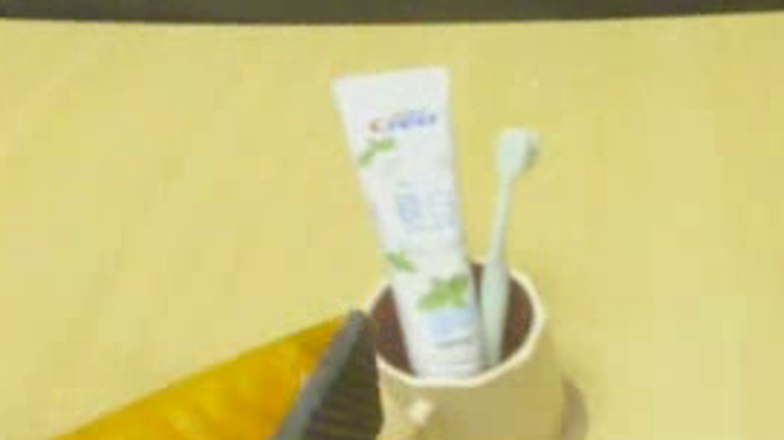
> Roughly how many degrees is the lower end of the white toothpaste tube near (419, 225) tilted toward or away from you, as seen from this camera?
Away from me by 1°
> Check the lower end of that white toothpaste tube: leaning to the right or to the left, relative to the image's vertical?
To the right
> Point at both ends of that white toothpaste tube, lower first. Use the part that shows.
(456, 377) and (388, 71)
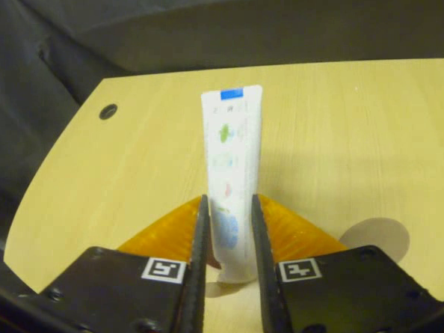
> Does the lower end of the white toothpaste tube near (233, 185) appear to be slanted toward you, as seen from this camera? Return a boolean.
False
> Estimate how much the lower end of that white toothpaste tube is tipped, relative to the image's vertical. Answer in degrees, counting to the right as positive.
-1
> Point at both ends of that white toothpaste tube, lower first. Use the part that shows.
(231, 283) and (234, 84)
